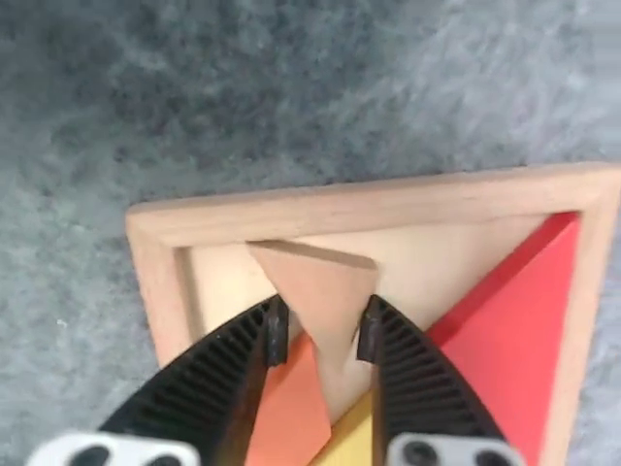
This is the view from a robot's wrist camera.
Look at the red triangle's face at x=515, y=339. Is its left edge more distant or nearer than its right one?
nearer
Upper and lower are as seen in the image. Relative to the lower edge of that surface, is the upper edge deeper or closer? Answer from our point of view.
closer
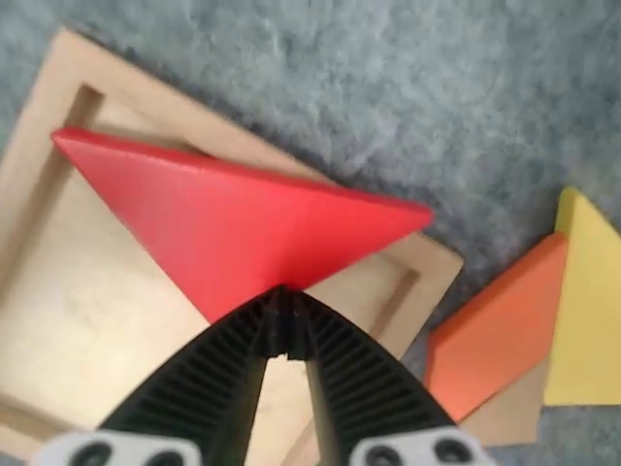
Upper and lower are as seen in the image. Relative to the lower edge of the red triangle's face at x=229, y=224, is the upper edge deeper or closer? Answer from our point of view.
closer
